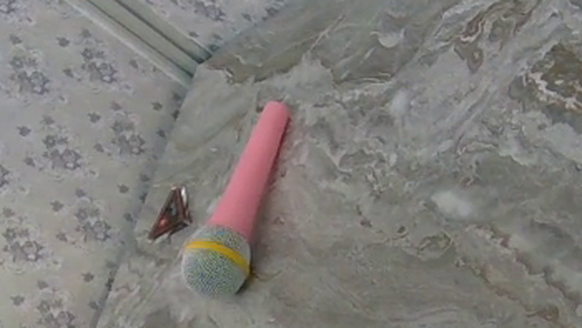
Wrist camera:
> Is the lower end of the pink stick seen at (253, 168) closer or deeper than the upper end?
closer
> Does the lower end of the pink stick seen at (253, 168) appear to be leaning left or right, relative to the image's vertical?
left
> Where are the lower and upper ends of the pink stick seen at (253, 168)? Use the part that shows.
(227, 230) and (281, 103)
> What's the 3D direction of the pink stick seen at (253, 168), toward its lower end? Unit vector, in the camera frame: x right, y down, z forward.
x=-0.29, y=0.73, z=-0.62
